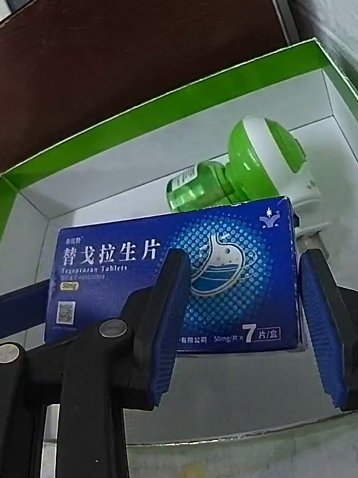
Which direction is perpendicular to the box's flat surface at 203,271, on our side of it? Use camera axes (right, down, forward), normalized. (-0.48, -0.29, -0.83)
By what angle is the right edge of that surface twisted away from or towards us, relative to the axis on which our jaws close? 19° towards.
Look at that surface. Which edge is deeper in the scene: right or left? Left.
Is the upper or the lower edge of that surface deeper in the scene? Upper.
